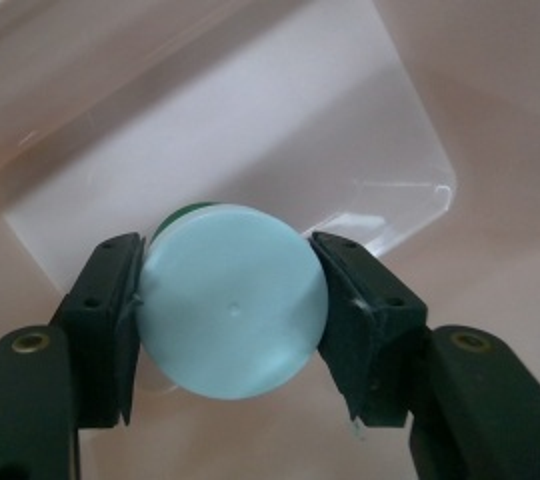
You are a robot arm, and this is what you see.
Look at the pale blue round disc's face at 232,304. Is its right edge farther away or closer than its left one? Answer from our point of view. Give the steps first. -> Normal (right, down, forward): (0.23, 0.12, -0.96)
Result: farther away
